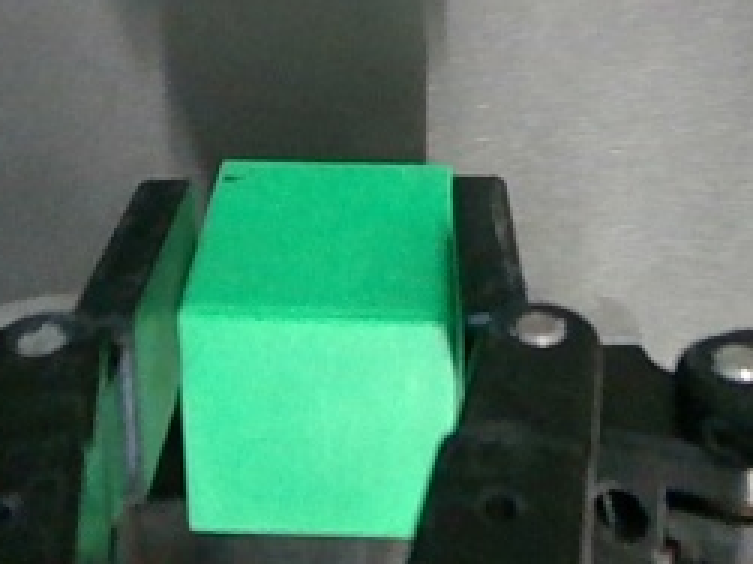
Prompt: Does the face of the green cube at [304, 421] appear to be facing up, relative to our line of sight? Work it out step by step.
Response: Normal (right, down, forward): (-0.07, 0.51, -0.86)
Result: No.

